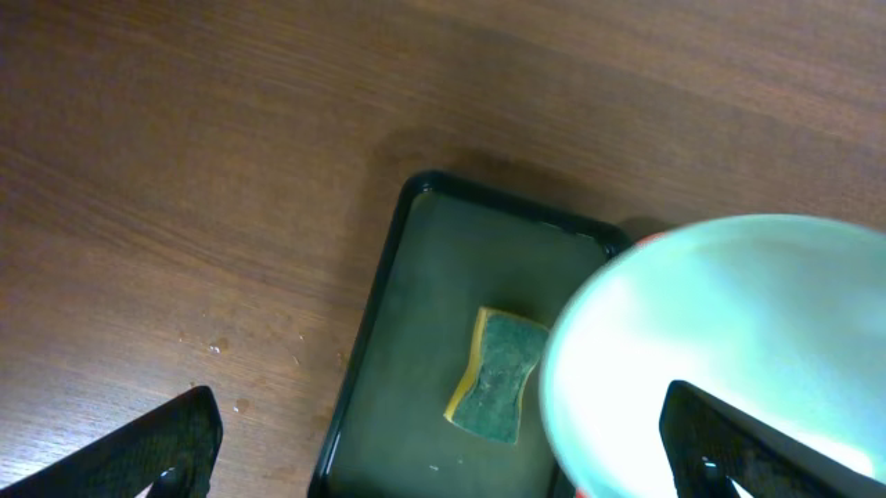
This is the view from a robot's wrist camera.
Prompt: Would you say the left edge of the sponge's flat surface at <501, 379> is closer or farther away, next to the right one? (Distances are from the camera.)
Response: closer

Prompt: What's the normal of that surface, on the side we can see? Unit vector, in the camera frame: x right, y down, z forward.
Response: x=0.07, y=-0.08, z=-0.99

